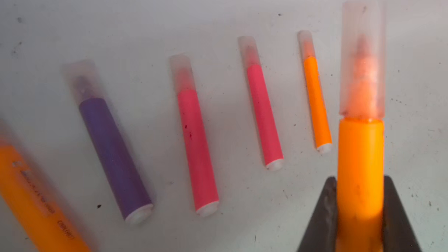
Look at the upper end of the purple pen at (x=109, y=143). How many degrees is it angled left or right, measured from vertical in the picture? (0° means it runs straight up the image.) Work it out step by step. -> Ends: upper (x=75, y=62); lower (x=142, y=221)
Result: left by 23°
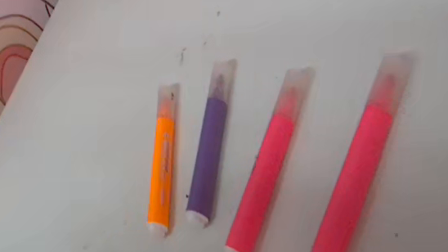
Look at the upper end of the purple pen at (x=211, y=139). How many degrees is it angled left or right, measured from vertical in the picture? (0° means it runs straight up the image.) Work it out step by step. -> Ends: upper (x=224, y=58); lower (x=197, y=224)
Result: right by 9°
